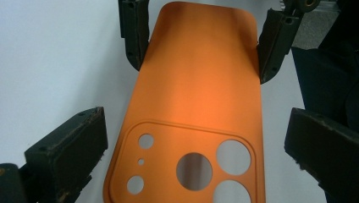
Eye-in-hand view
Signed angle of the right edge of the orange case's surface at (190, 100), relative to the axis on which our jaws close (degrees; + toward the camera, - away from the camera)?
-3
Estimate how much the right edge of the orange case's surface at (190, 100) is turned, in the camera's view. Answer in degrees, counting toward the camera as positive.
-7
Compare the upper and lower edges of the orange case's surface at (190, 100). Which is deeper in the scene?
the upper edge
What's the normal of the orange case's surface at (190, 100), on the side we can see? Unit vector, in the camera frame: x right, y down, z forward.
(0.05, -0.49, -0.87)
